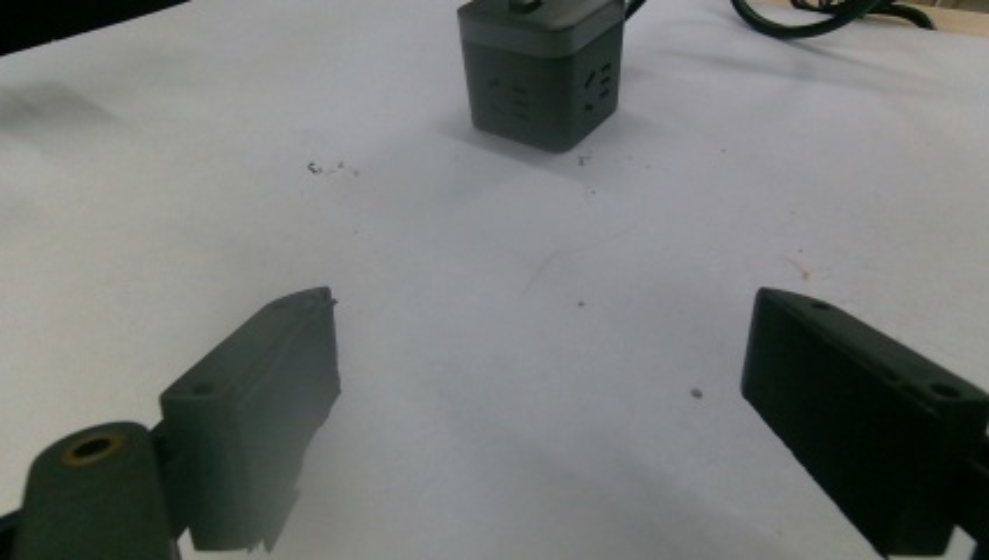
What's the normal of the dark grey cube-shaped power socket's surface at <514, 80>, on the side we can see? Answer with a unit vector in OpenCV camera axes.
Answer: x=-0.60, y=0.61, z=-0.52
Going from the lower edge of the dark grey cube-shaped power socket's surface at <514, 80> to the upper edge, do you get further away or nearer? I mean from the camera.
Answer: Nearer.
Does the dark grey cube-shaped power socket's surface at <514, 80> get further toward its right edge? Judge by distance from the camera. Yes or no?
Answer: No.
